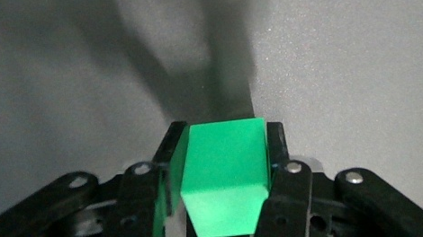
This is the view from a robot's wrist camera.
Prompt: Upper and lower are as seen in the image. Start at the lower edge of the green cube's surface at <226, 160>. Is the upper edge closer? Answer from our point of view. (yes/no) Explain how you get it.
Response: Normal (right, down, forward): x=-0.14, y=-0.67, z=-0.73
Result: no

